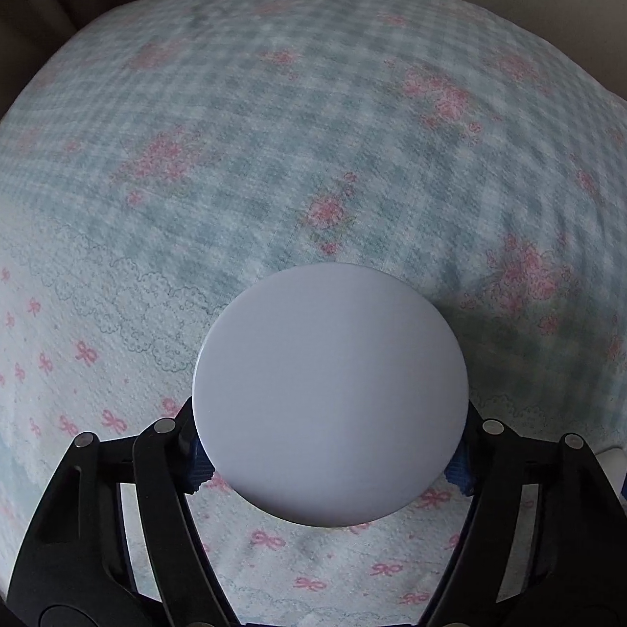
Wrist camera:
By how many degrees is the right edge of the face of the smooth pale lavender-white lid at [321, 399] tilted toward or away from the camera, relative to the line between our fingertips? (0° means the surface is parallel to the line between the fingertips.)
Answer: 1° toward
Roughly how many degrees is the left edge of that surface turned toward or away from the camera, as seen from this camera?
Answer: 2° away
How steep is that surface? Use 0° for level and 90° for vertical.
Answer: 6°
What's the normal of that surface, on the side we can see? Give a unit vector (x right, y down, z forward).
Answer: x=-0.06, y=-0.19, z=-0.98
